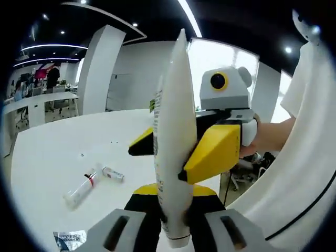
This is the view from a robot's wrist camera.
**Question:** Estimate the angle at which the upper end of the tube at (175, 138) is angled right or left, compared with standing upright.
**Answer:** Left by 17 degrees.

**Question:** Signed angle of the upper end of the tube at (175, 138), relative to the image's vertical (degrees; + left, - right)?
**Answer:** -2

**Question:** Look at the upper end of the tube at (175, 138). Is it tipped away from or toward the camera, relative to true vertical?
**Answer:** Away.

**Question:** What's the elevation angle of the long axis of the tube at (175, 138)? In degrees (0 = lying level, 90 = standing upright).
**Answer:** 70 degrees.

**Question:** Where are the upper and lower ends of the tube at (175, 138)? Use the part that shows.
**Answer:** (178, 29) and (170, 247)

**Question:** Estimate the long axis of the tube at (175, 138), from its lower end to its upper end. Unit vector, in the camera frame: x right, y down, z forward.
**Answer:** x=0.03, y=-1.00, z=-0.03

